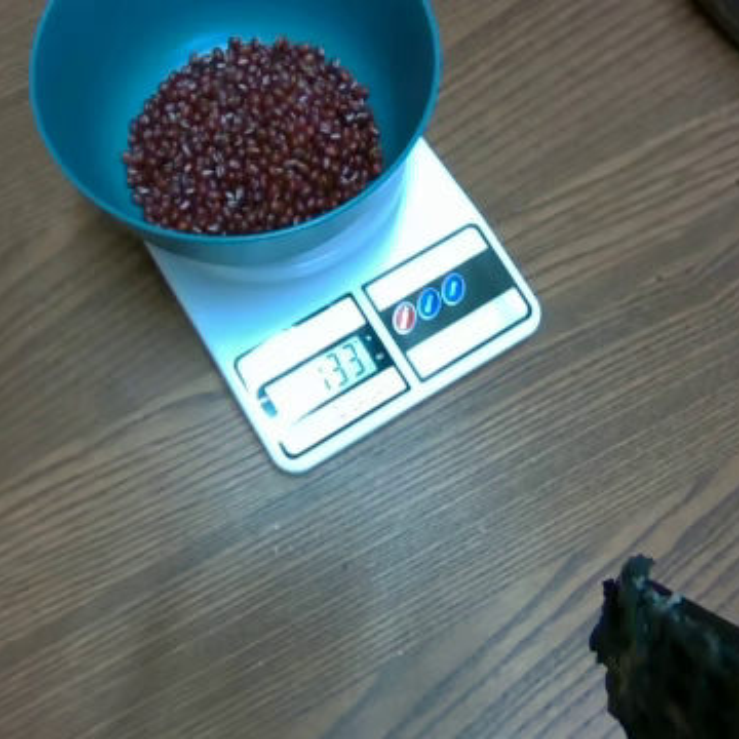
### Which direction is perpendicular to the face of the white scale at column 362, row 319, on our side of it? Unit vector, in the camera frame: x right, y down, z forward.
[0.13, -0.18, -0.98]

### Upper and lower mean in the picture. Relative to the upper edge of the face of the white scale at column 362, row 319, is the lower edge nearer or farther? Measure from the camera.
Nearer.

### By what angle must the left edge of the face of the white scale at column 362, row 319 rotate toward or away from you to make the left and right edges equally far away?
Turn it away from me by 7 degrees.

